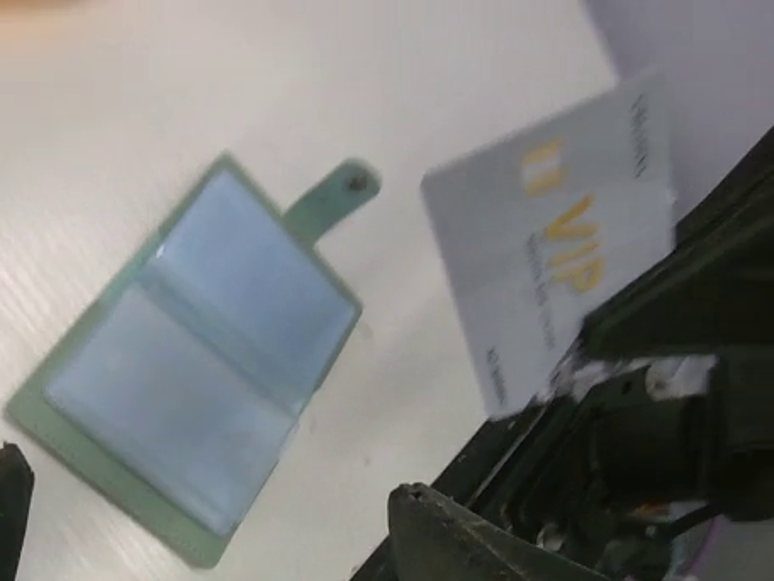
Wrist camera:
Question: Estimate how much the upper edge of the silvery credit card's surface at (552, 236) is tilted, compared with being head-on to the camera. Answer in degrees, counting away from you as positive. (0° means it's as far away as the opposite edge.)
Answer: -33

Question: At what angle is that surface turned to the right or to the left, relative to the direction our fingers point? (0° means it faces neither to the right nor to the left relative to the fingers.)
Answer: 6° right

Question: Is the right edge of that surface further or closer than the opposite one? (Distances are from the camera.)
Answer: further

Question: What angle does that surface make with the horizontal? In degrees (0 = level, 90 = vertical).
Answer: 56°

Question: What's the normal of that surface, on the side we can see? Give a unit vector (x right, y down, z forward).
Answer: [0.27, 0.54, -0.80]

